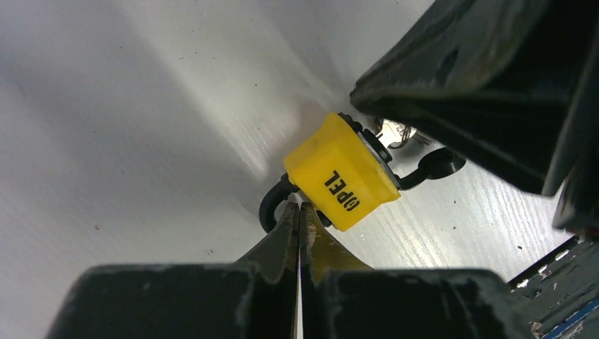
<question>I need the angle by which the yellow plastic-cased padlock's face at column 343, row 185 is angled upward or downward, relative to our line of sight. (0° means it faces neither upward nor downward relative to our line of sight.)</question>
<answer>24 degrees down</answer>
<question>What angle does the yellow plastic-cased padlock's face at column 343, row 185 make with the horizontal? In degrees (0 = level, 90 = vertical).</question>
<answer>10 degrees</answer>
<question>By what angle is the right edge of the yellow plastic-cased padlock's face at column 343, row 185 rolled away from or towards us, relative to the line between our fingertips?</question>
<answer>3 degrees away</answer>
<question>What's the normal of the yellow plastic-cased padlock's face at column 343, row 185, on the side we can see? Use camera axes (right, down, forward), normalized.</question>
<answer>(0.05, 0.35, -0.94)</answer>
